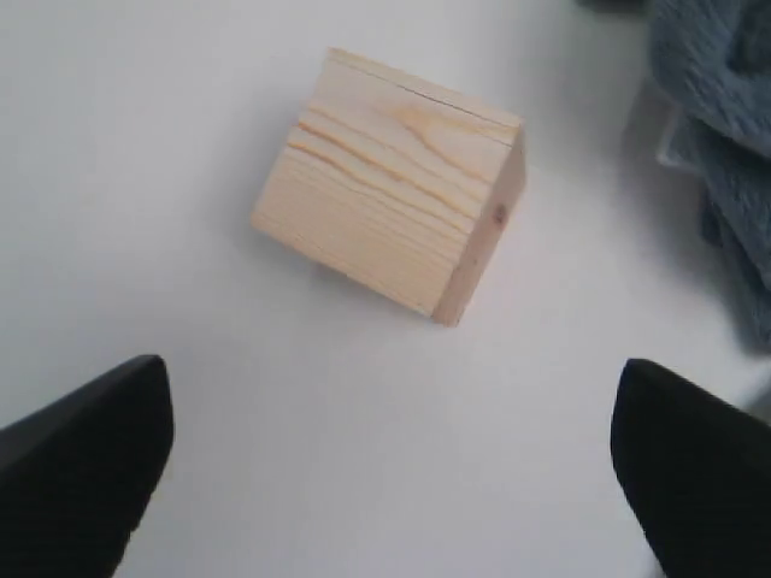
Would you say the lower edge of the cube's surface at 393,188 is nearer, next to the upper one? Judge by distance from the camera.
yep
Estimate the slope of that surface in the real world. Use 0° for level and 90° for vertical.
1°
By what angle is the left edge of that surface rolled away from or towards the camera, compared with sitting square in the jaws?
away by 14°
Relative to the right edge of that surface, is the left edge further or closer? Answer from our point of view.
further
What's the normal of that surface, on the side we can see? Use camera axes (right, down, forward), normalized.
[-0.23, -0.11, -0.97]
